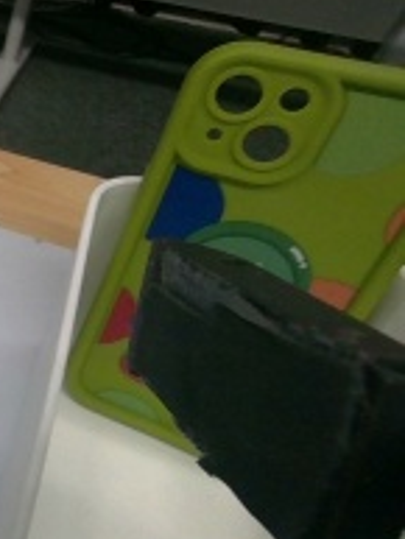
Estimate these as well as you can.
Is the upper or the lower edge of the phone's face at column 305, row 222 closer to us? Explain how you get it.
Normal (right, down, forward): x=0.04, y=0.43, z=-0.90
Result: the upper edge
